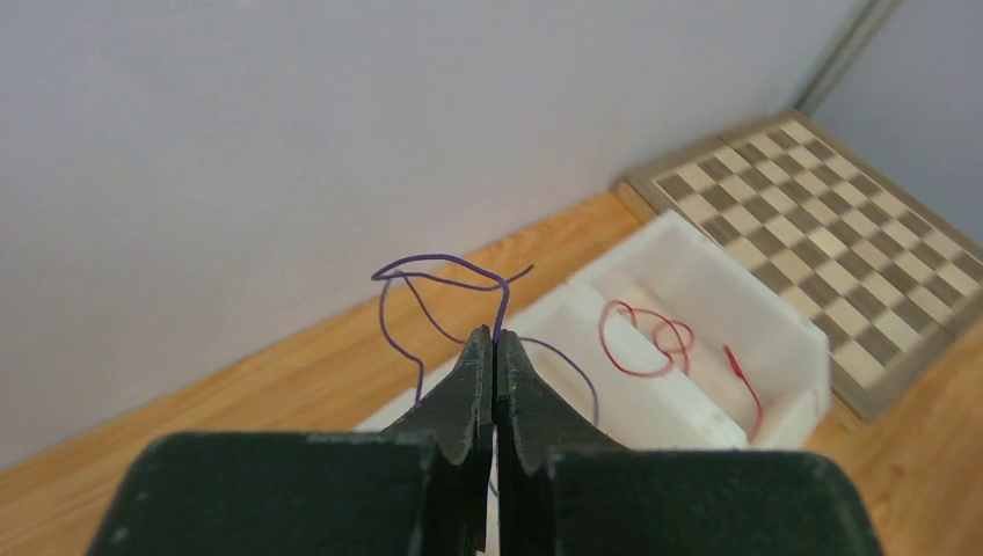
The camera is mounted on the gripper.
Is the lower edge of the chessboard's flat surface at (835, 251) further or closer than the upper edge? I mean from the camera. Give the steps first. Normal (right, down, forward): [0.12, -0.57, -0.81]
Result: closer
